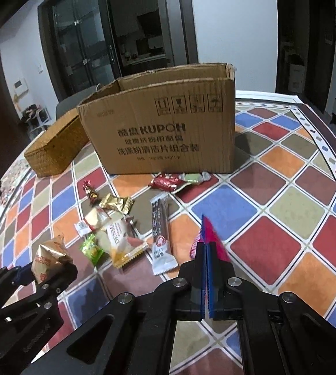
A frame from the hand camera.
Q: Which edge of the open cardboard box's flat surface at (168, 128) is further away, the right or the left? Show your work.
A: Normal (right, down, forward): x=-0.23, y=0.76, z=-0.61
Result: the left edge
